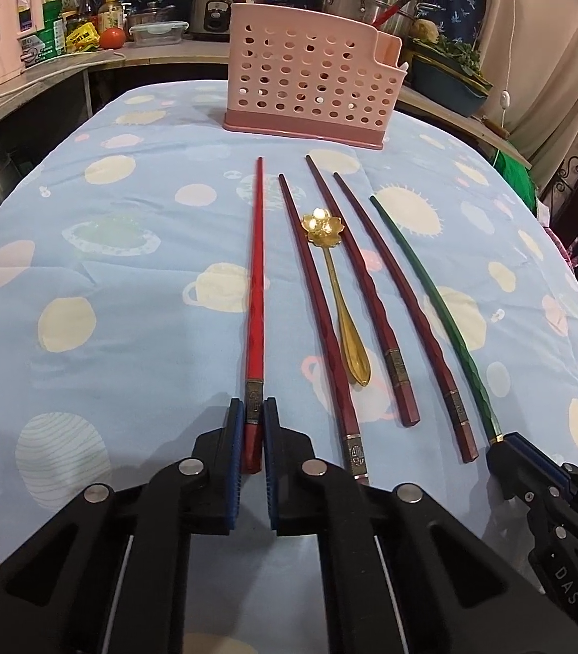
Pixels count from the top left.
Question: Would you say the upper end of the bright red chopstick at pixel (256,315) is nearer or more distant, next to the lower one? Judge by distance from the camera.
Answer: more distant

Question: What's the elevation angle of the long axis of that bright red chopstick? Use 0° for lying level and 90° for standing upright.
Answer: 0 degrees

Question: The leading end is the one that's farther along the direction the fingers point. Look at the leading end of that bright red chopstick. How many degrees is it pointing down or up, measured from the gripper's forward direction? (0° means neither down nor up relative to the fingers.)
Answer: up by 42 degrees

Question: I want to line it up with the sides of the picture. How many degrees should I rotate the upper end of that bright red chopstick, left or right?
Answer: turn it left by 2 degrees

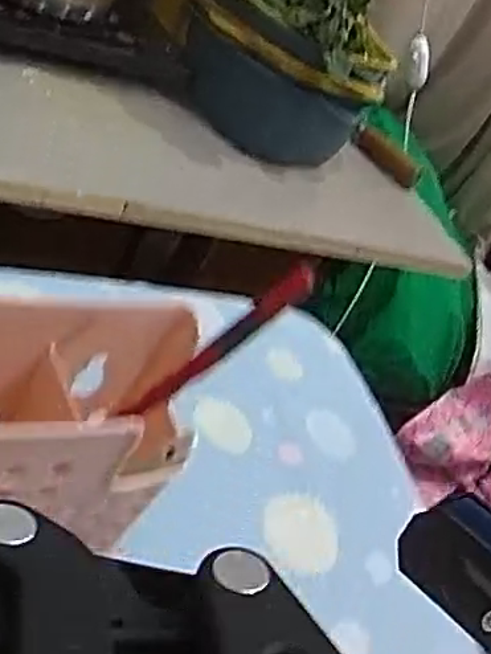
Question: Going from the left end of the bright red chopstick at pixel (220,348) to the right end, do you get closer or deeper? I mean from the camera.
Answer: closer

